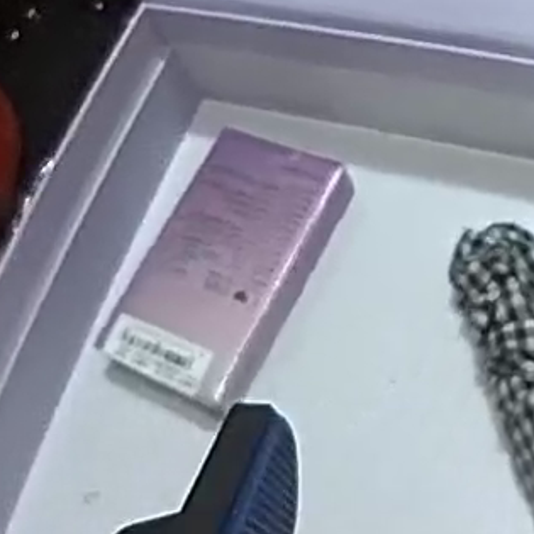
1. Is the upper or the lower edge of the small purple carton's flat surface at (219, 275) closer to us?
The lower edge
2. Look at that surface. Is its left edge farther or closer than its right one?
Farther
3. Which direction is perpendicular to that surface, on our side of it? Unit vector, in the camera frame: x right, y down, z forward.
x=-0.31, y=-0.43, z=-0.85
